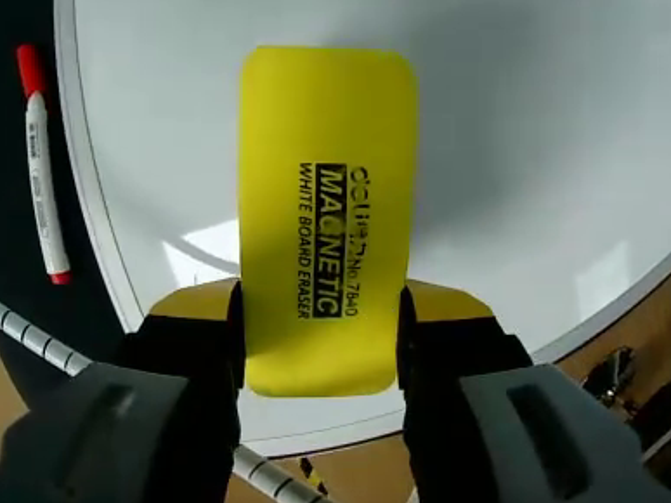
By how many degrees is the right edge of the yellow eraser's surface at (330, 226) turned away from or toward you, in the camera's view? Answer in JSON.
{"direction": "away", "degrees": 6}
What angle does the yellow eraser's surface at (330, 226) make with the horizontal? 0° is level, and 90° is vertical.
5°
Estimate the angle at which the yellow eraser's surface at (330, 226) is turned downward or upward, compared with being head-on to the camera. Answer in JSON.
{"direction": "down", "degrees": 13}
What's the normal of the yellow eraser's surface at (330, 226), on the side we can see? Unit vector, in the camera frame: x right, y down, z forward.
(0.11, 0.28, -0.95)
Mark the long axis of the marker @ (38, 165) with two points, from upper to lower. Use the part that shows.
(35, 43) and (61, 284)
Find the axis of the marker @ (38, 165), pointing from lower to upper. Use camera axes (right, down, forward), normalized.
(-0.20, -0.95, -0.22)
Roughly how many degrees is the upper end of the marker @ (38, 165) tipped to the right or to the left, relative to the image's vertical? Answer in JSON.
{"direction": "left", "degrees": 6}
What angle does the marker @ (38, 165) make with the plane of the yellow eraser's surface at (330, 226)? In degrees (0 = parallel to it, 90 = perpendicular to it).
5°
